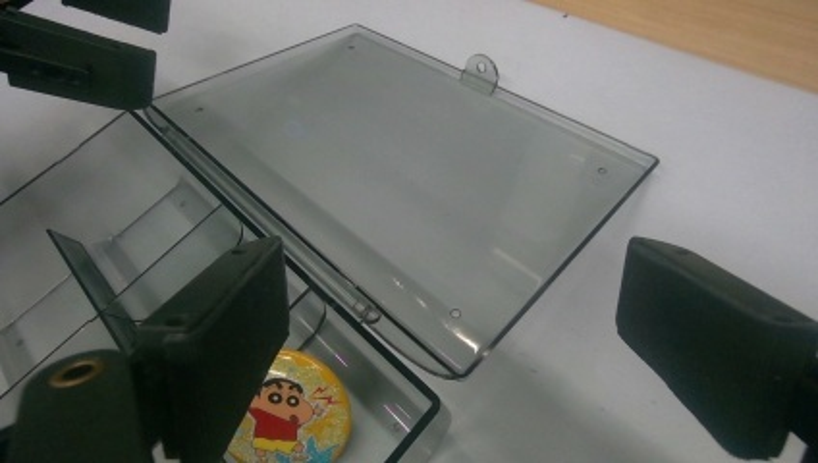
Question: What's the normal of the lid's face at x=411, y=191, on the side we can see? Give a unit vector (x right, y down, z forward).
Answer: (-0.19, -0.49, -0.85)

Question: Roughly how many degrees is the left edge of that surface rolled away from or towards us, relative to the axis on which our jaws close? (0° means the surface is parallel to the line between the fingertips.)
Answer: 11° away

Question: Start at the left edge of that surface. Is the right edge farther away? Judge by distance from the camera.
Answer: no

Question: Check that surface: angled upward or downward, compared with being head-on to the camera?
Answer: up

